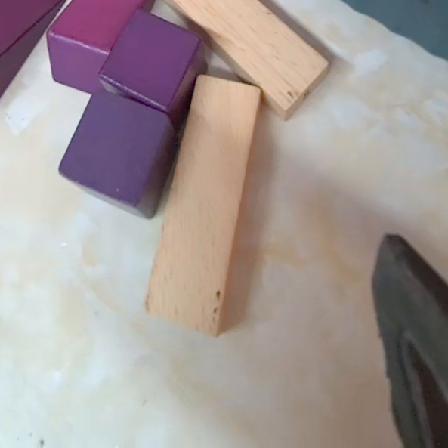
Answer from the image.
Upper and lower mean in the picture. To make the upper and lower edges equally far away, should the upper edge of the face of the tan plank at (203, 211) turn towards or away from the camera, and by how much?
Turn it towards the camera by 8 degrees.
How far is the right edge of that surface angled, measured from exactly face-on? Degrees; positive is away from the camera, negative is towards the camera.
-5
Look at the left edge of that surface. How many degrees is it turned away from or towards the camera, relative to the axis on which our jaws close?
Away by 8 degrees.
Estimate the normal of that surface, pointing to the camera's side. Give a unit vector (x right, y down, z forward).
[-0.05, -0.11, -0.99]
